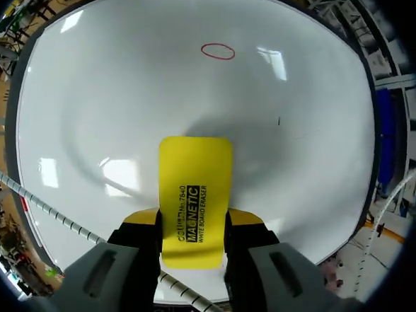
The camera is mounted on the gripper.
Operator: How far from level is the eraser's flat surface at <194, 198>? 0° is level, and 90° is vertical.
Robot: 9°
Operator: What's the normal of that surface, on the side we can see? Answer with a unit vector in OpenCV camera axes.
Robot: (0.11, -0.03, -0.99)
